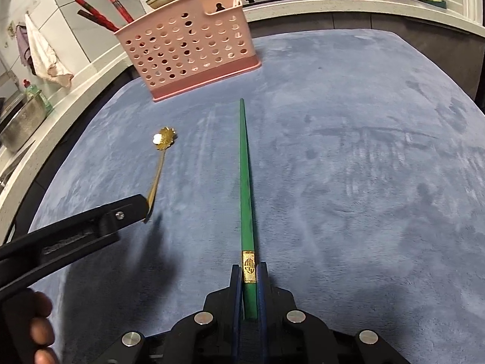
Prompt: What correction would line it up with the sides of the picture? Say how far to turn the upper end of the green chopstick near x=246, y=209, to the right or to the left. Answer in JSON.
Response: {"turn": "right", "degrees": 2}

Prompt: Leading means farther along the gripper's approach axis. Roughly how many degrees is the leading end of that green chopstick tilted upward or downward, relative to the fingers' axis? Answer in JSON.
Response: {"direction": "up", "degrees": 37}

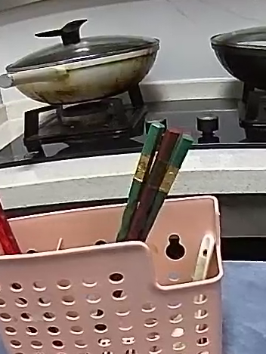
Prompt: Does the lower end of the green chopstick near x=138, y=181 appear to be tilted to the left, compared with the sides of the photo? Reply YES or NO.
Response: YES

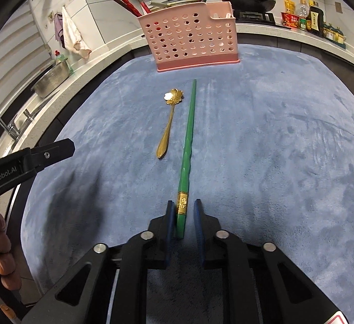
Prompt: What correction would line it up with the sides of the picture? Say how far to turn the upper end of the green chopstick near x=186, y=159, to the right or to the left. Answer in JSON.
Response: {"turn": "left", "degrees": 6}

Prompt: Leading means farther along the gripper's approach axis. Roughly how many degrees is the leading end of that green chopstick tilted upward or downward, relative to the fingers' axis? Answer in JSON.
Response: {"direction": "up", "degrees": 44}

